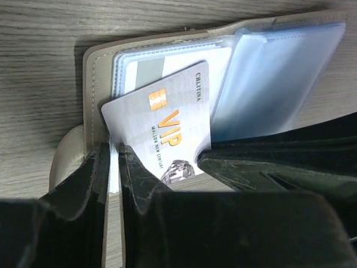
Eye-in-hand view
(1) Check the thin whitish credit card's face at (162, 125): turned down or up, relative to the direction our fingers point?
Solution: up
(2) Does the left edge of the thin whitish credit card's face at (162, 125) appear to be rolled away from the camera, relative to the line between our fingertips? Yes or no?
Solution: no
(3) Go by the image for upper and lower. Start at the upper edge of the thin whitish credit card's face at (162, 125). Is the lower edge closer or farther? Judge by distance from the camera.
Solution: farther
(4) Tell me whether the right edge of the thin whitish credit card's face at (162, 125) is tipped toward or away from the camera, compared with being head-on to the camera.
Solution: away
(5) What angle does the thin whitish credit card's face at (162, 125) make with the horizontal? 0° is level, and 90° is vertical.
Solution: 2 deg
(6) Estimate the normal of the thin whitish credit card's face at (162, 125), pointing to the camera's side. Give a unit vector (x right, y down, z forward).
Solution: (0.52, 0.62, -0.59)
